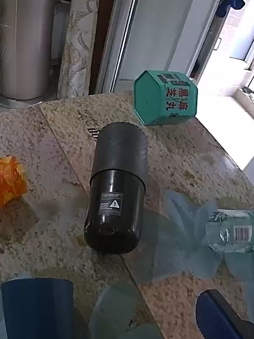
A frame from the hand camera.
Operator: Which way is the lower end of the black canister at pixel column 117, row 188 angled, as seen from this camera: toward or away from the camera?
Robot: Toward.
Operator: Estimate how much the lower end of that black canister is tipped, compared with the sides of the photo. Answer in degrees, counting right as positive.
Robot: -7
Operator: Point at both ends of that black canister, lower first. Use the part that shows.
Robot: column 108, row 254 and column 124, row 121
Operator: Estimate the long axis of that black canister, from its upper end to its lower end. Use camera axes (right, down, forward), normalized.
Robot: (-0.08, 0.79, -0.61)
